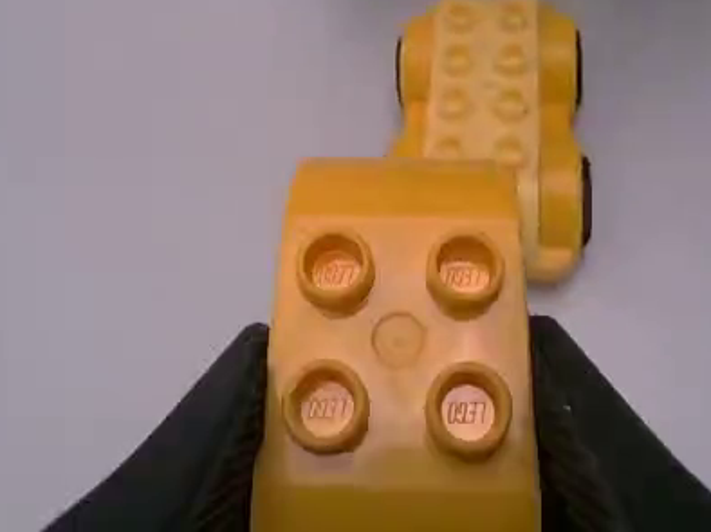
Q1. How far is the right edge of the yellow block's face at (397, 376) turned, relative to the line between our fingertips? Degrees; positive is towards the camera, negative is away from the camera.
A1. 3

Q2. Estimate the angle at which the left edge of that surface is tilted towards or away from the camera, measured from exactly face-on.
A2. 4 degrees away

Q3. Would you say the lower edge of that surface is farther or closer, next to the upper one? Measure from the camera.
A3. Closer

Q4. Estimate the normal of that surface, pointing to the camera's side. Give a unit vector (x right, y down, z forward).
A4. x=-0.12, y=-0.32, z=-0.94

